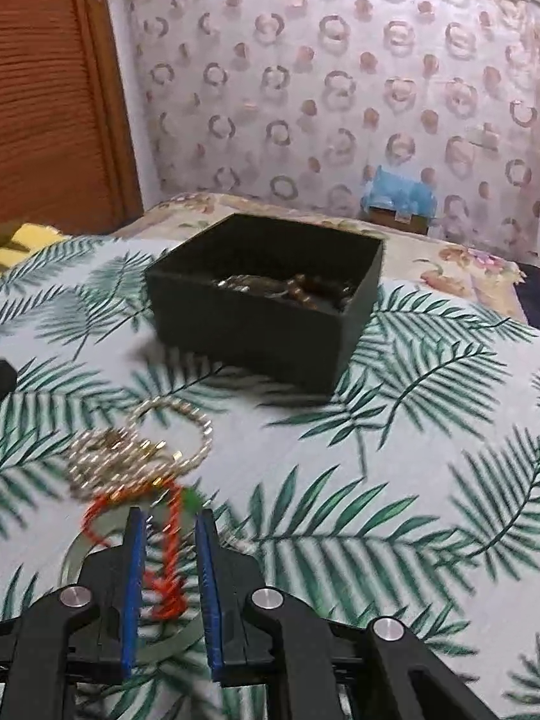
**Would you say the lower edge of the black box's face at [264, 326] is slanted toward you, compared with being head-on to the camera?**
No

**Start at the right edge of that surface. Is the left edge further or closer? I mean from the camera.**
Further

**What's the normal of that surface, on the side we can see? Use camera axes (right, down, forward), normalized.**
(-0.42, 0.57, -0.71)

